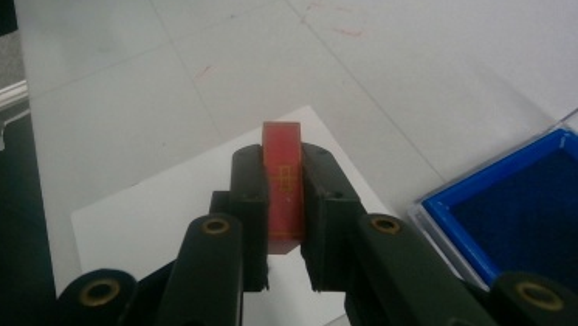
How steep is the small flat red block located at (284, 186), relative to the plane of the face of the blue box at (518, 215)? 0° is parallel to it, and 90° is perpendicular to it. 3 deg
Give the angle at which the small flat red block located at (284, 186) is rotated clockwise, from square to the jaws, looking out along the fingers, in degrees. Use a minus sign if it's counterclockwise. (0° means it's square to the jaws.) -1
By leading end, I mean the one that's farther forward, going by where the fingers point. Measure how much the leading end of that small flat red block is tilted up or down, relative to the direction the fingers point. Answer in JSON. {"direction": "up", "degrees": 46}
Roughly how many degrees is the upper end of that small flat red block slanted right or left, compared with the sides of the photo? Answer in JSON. {"direction": "left", "degrees": 4}
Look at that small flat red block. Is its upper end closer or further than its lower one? Further
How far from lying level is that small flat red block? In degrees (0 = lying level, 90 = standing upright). 3 deg
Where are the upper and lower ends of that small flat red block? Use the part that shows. (280, 121) and (289, 253)
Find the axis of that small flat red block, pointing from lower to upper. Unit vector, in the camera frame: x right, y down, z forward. x=-0.07, y=-0.91, z=0.42
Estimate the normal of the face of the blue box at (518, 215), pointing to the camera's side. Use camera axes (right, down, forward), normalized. x=0.02, y=-0.47, z=-0.88
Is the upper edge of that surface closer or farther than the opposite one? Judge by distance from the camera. Farther
